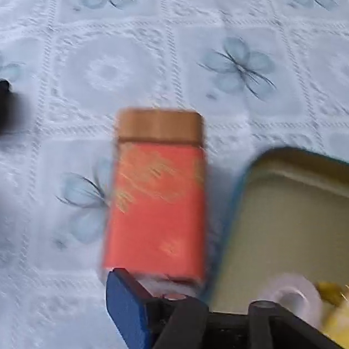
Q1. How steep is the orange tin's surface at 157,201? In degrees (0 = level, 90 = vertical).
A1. 1°

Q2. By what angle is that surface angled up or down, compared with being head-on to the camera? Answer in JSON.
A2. {"direction": "up", "degrees": 24}

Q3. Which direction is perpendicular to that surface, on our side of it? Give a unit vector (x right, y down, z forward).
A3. [0.04, -0.47, -0.88]

